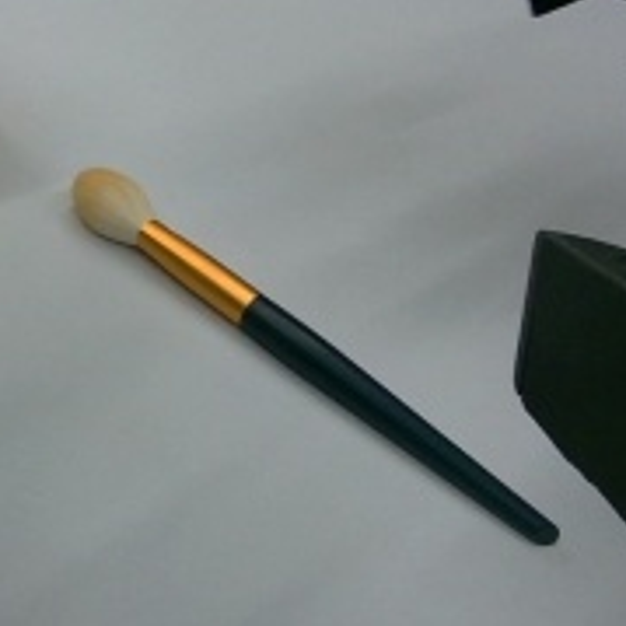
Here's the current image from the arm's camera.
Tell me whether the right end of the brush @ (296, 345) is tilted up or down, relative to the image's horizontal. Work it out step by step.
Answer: Ends: right (553, 542); left (77, 177)
Result: Down.
